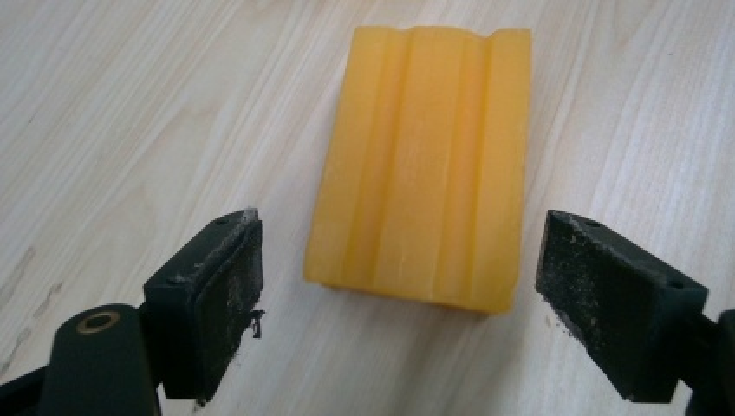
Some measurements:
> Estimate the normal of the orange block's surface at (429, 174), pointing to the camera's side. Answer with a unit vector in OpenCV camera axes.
[-0.16, -0.27, -0.95]
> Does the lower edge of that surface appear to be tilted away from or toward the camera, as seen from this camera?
Toward.
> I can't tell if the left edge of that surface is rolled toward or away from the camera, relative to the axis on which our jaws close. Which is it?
Away.
